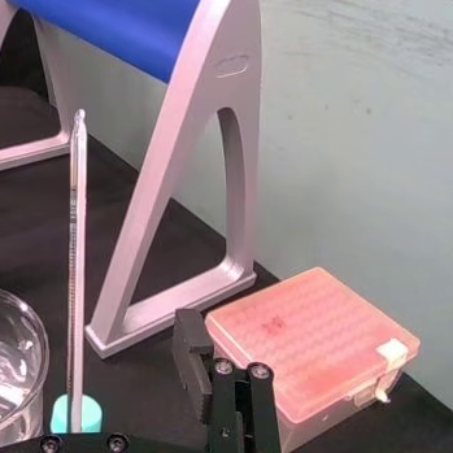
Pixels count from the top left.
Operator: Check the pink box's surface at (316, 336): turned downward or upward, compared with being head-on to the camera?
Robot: Up.
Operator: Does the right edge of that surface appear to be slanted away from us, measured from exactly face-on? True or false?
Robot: True.
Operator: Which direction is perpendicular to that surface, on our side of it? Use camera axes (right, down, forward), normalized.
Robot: x=0.18, y=-0.78, z=-0.60
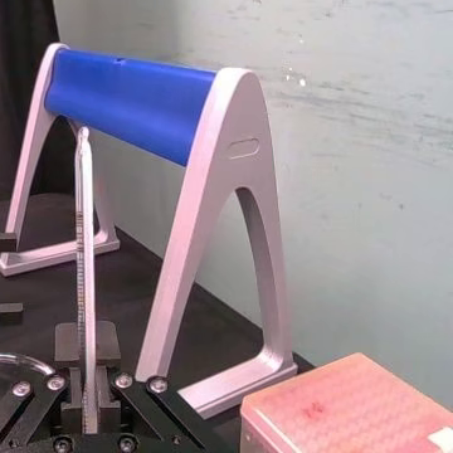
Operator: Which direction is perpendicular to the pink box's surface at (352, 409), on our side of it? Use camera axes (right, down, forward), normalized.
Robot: x=0.07, y=-0.90, z=-0.43
